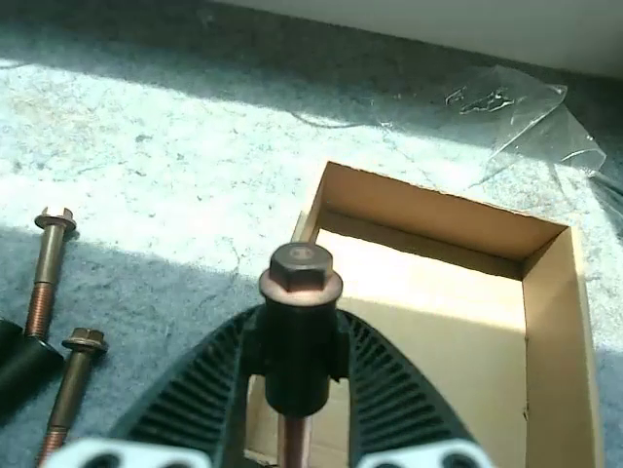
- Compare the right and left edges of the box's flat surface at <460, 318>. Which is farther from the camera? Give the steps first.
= Normal (right, down, forward): [0.12, -0.50, -0.86]
Result: right
